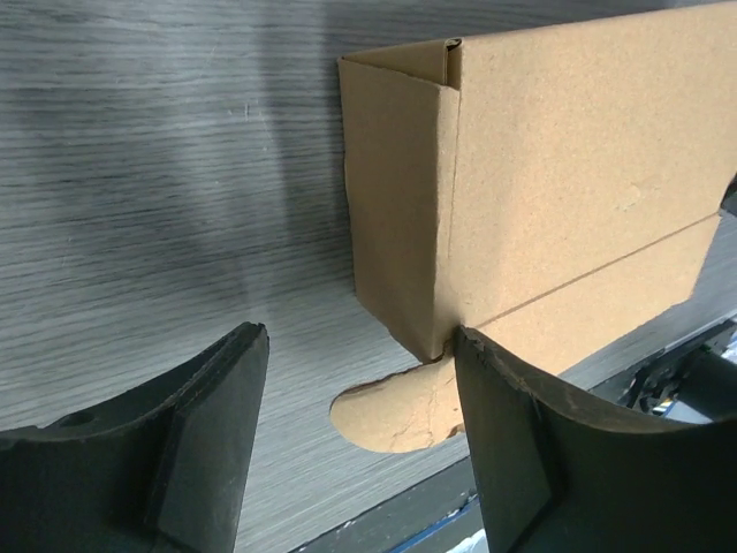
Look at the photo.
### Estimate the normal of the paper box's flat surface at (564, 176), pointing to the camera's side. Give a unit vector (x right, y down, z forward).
[0.53, 0.42, -0.74]

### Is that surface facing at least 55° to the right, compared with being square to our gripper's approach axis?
No.

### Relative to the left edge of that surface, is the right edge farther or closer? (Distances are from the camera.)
Farther.

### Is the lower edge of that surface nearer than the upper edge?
No.

